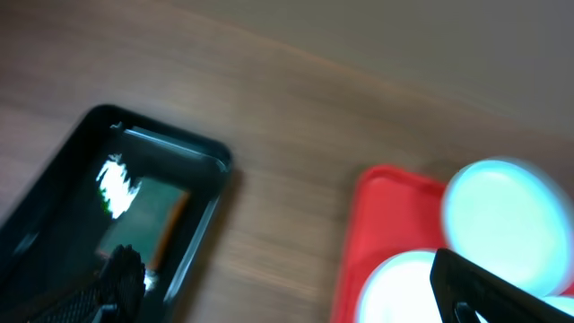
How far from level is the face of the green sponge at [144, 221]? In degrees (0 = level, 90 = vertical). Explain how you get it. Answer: Normal (right, down, forward): x=0.19, y=-0.41, z=-0.89
Up: x=0.16, y=-0.45, z=-0.88
Result: 3 degrees.
